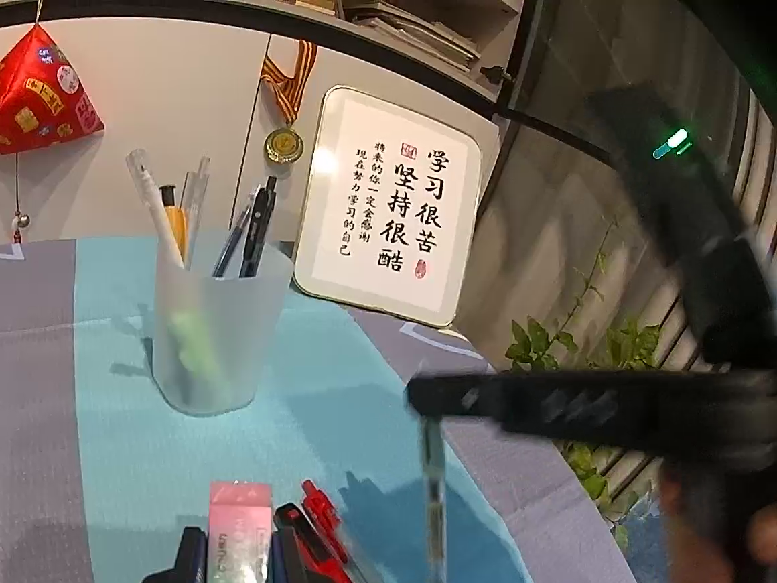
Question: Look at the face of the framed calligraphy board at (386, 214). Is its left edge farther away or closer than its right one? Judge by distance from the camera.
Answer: Closer

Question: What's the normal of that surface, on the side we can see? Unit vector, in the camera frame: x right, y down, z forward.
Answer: x=0.38, y=0.05, z=-0.92

